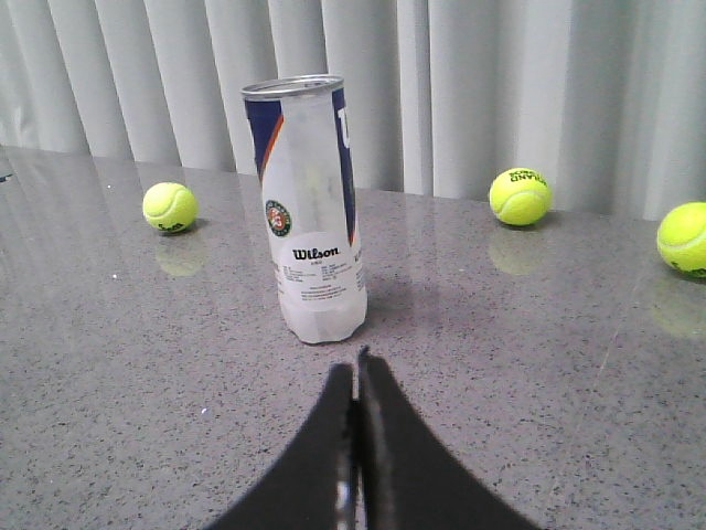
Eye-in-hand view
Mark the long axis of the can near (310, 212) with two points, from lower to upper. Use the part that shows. (328, 342) and (292, 77)
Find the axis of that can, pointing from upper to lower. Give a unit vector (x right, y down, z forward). [0.08, 0.86, 0.51]
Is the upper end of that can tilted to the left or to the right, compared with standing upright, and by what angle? 0°.
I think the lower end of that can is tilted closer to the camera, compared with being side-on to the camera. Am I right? No.
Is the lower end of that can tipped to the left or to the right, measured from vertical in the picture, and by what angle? Right by 8°.
